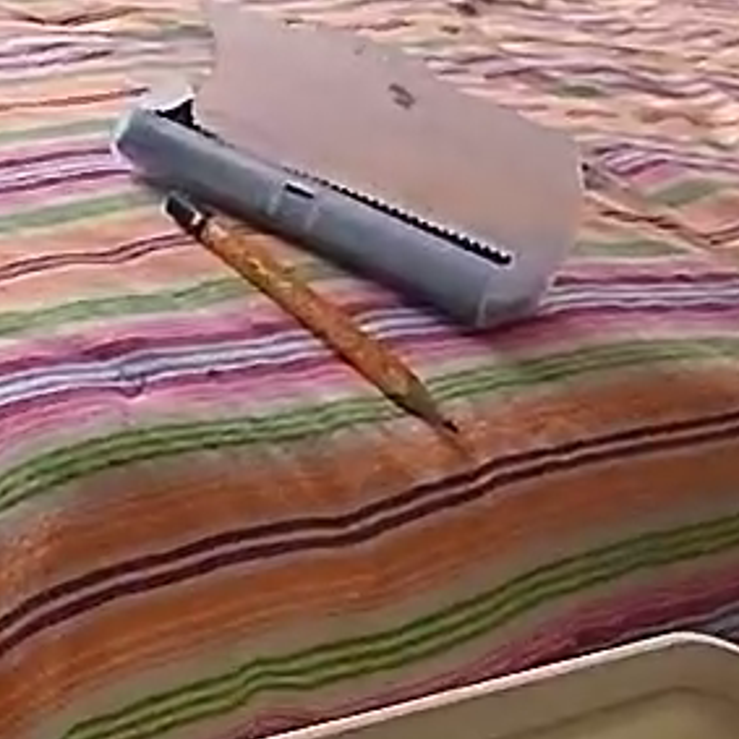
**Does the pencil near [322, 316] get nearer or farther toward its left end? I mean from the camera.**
farther

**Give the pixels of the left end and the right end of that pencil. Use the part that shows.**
[176, 200] and [461, 439]

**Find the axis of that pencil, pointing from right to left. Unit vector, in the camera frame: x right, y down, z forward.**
(-0.58, -0.49, 0.65)

